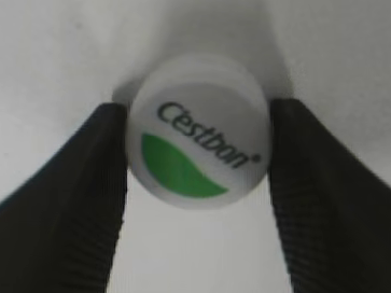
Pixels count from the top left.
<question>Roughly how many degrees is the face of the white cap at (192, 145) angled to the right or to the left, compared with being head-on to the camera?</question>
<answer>7° to the left</answer>
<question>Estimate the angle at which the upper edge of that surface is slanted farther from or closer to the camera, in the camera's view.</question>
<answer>28° closer to the camera</answer>
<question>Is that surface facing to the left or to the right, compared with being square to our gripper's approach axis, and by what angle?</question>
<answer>7° to the left</answer>
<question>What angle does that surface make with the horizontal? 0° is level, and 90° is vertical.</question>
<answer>7°</answer>
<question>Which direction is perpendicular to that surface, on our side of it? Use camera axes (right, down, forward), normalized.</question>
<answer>x=-0.11, y=0.47, z=-0.88</answer>
